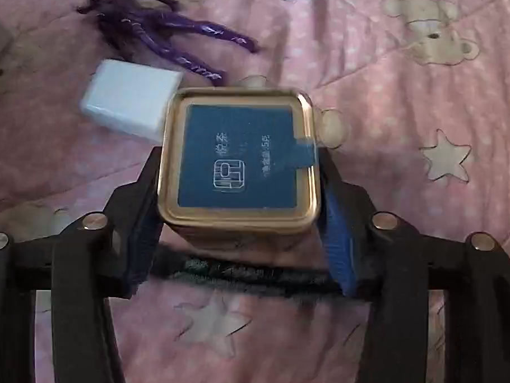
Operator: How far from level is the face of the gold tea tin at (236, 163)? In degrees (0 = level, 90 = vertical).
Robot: 2 degrees.
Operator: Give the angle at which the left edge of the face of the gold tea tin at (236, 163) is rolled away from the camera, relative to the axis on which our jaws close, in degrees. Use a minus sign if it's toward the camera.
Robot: 2
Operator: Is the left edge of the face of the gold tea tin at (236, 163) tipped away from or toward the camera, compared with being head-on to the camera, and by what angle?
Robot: Away from the camera by 3 degrees.
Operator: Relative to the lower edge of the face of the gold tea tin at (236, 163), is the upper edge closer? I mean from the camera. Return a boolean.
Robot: False
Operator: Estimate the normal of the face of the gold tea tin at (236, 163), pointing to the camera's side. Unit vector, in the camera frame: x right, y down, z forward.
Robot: x=0.01, y=-0.28, z=-0.96
